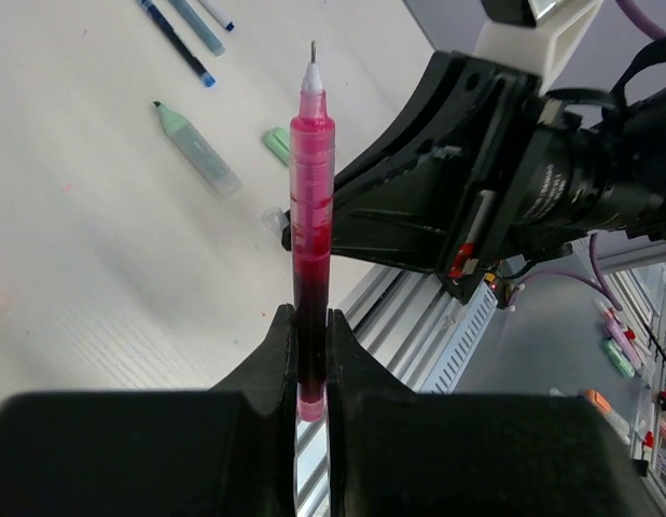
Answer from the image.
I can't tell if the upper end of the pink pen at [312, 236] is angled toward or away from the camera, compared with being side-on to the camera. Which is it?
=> toward
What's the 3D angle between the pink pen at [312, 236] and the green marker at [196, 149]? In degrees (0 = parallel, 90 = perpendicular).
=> 46°
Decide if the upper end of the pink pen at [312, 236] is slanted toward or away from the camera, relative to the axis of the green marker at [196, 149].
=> toward
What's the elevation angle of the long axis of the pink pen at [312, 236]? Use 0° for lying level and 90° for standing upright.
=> 45°
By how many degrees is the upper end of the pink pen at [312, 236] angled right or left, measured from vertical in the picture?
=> 0°
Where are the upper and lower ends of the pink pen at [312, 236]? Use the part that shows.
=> [312, 42] and [311, 420]
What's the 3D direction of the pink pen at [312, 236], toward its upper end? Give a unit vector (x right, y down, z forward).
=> [0.03, -0.79, -0.61]
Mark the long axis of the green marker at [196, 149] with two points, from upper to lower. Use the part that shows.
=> [155, 102] and [234, 193]
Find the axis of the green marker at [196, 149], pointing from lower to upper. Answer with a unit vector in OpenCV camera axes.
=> [-0.63, -0.74, -0.21]
